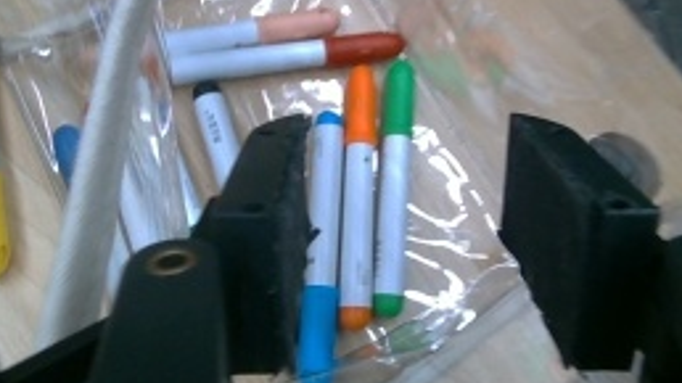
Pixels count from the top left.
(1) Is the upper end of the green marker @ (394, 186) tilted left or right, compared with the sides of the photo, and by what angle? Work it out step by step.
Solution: Ends: upper (400, 61); lower (387, 316)
Result: Right by 3°.
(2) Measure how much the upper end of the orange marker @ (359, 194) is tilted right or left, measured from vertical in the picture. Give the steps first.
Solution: Ends: upper (362, 67); lower (355, 329)
Result: Right by 1°.
